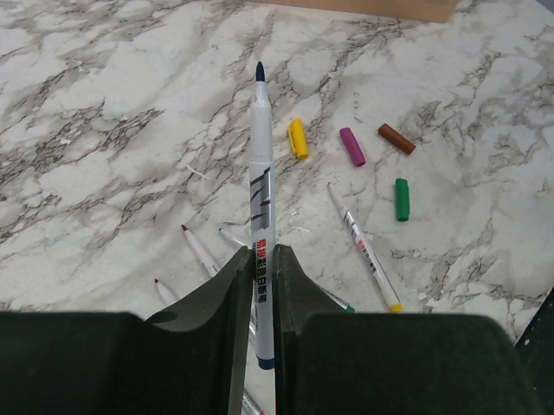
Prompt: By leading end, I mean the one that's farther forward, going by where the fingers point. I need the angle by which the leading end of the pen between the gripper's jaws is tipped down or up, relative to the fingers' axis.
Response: Up by 49°.

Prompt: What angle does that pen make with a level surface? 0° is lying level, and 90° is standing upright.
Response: 32°.

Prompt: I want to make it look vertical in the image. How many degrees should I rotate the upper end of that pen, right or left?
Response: Turn it right by 1°.

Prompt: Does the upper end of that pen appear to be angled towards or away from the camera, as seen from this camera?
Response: Towards.

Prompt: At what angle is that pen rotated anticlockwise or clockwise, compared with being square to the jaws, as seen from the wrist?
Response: 0°.

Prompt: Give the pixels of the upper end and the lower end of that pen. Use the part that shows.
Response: [260, 62] and [265, 369]

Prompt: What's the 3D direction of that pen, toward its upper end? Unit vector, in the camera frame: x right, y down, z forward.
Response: [-0.01, -0.99, -0.14]

